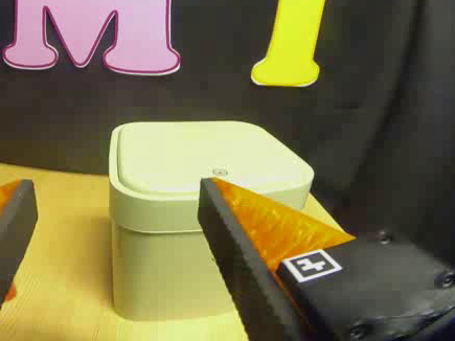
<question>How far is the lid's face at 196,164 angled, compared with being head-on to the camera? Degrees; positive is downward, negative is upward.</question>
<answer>-61</answer>
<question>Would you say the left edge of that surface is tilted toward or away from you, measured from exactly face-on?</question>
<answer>Toward me</answer>
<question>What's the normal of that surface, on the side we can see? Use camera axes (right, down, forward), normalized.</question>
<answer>x=0.12, y=-0.86, z=-0.49</answer>
